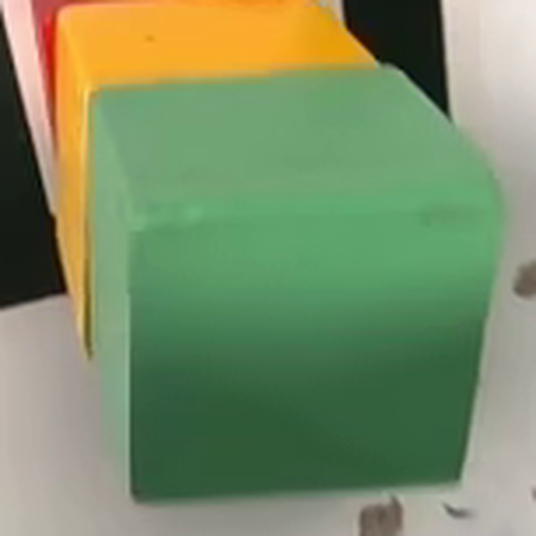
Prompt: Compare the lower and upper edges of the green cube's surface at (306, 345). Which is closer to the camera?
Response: The upper edge.

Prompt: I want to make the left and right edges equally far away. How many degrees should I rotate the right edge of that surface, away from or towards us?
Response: Turn it towards us by 15°.

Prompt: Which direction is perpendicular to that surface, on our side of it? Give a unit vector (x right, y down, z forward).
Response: x=0.22, y=0.38, z=-0.90

